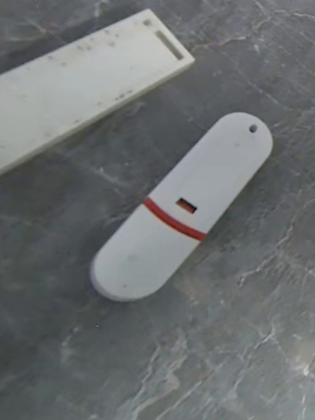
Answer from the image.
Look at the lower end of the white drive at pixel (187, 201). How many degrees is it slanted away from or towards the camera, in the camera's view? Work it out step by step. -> Ends: lower (106, 297); upper (258, 119)
Axis, upper to lower (right, down, forward): [-0.57, 0.77, -0.29]
Result: 19° towards
